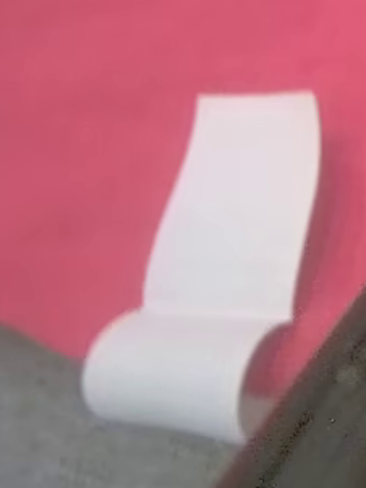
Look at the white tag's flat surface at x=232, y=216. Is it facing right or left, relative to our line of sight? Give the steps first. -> Normal (right, down, forward): (-0.56, -0.30, -0.77)
Result: Left.
